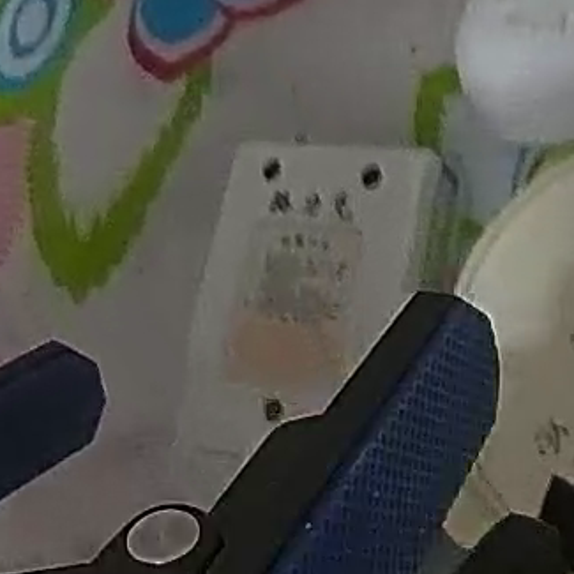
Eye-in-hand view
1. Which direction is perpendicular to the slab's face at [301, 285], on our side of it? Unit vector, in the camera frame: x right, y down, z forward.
[-0.52, -0.33, -0.79]
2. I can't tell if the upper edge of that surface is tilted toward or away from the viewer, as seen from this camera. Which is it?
away
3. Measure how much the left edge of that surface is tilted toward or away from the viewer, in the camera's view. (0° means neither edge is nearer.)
33° away
